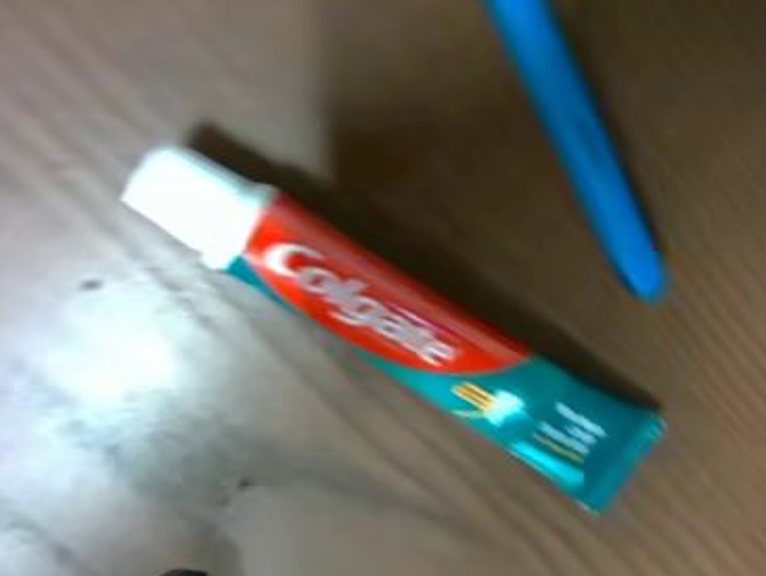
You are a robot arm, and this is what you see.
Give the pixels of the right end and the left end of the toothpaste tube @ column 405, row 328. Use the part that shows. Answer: column 634, row 476 and column 144, row 160
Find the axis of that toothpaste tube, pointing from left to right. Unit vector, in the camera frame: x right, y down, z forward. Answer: (0.81, 0.54, 0.22)
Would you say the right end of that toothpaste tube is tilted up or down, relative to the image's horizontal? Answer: down
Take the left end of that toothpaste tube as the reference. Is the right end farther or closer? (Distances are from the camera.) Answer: farther
